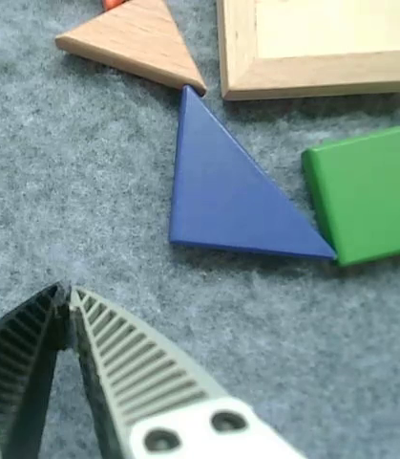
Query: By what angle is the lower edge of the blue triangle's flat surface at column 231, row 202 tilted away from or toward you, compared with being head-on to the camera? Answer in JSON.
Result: {"direction": "toward", "degrees": 9}
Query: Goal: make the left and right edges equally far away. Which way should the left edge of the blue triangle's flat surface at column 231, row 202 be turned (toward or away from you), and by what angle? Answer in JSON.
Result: {"turn": "away", "degrees": 14}
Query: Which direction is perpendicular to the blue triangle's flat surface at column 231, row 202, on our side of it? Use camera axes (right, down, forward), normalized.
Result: [0.17, -0.09, -0.98]
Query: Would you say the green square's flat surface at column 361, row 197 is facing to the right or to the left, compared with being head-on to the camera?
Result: right
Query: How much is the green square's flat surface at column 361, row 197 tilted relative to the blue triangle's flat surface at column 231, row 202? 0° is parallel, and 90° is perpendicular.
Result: 4 degrees
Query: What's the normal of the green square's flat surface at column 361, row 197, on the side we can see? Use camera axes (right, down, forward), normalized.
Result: [0.12, -0.07, -0.99]
